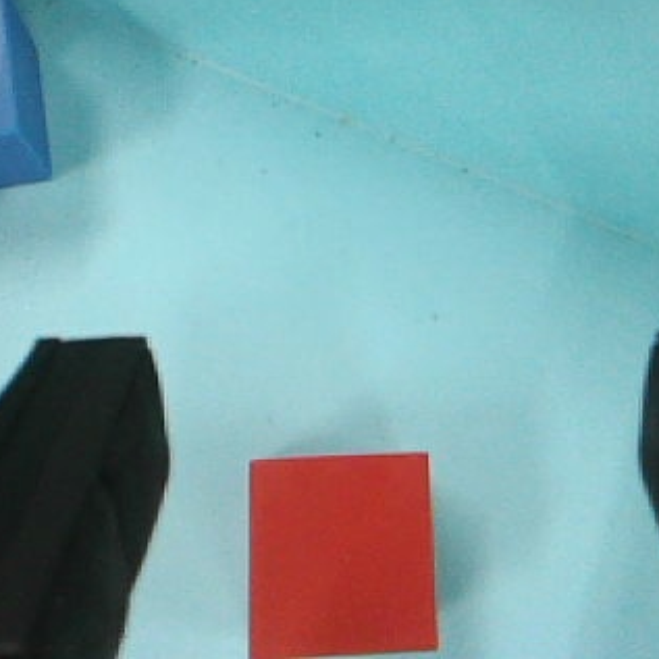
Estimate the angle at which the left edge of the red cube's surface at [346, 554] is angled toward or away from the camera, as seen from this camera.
3° toward.
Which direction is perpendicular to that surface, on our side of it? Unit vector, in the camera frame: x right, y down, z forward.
(0.03, -0.21, -0.98)
